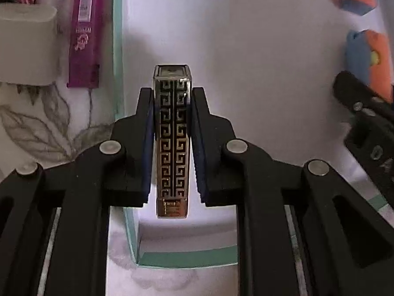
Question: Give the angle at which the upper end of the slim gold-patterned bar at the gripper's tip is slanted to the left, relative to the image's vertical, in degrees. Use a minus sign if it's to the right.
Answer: 1

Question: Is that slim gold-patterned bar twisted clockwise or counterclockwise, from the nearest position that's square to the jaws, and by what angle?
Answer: Counterclockwise by 1°.

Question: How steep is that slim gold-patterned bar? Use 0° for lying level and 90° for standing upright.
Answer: 14°.

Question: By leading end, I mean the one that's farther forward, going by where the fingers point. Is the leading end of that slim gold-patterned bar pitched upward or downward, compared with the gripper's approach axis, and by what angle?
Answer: Upward by 71°.

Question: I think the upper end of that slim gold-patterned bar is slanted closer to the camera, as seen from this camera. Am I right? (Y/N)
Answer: Y

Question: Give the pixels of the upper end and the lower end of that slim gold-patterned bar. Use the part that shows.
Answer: (171, 64) and (172, 218)

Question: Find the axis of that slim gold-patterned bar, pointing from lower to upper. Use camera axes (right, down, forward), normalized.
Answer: [0.01, -0.93, -0.37]

